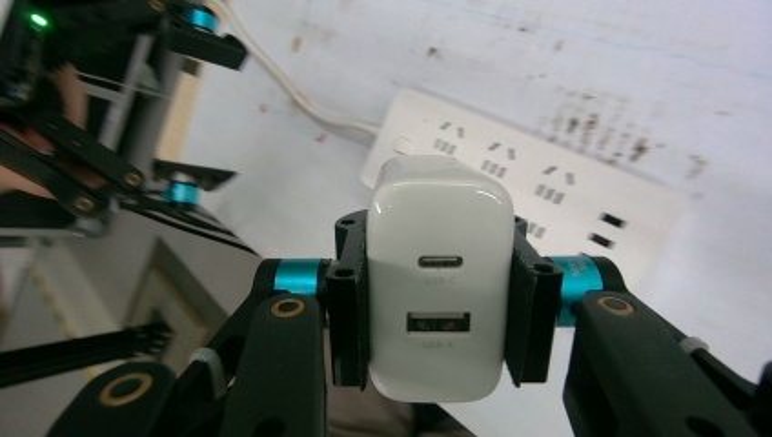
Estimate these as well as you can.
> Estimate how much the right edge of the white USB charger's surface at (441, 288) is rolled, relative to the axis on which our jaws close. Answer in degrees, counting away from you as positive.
-2
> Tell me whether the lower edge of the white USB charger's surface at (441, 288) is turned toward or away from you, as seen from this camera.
away
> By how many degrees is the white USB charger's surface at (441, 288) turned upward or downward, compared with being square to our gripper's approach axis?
up by 4°
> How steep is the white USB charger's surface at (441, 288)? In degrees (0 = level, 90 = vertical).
33°
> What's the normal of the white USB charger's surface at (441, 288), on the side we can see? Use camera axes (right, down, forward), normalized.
(-0.02, 0.24, -0.97)
